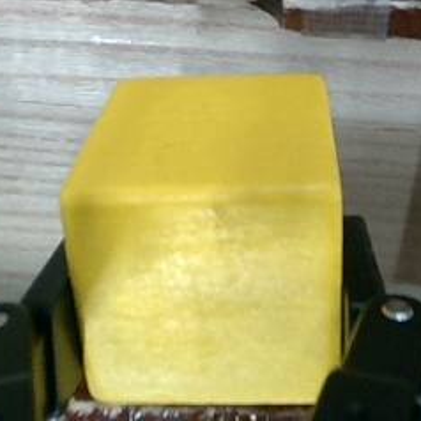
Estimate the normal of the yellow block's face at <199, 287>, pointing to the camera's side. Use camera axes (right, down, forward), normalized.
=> [-0.09, 0.52, -0.85]
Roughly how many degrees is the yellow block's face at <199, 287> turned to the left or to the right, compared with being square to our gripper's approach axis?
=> to the left by 2°
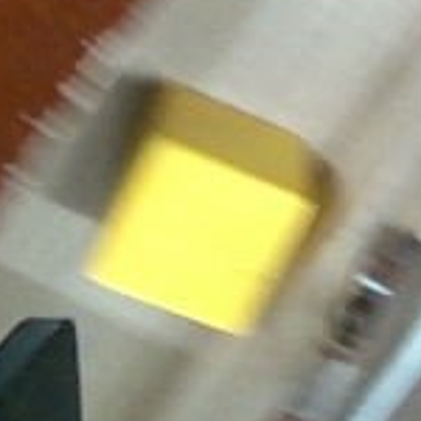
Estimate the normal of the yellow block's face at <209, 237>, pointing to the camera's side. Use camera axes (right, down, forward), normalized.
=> [-0.07, 0.49, -0.87]
